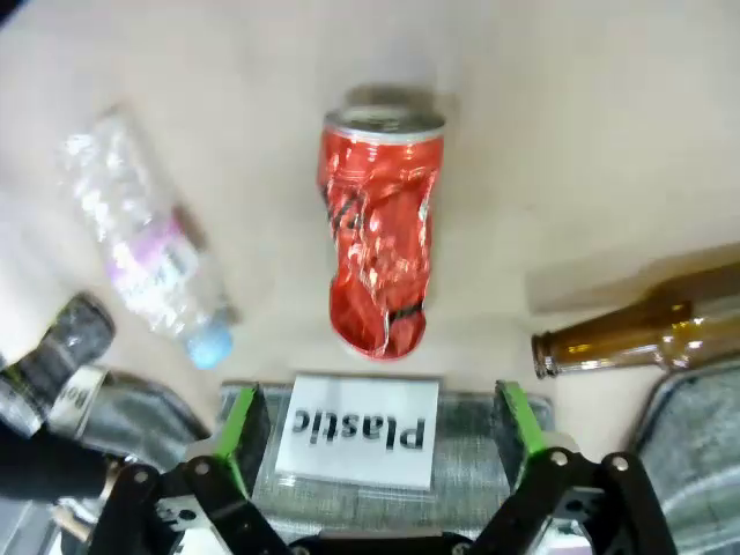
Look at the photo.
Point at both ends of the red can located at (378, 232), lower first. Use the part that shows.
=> (374, 358) and (381, 105)
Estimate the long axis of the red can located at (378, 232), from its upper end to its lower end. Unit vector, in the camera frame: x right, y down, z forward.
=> x=-0.01, y=0.79, z=0.62
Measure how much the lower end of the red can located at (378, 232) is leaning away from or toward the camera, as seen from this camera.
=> away from the camera by 35 degrees
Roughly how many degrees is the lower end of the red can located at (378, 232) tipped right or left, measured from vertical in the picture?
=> left by 1 degree
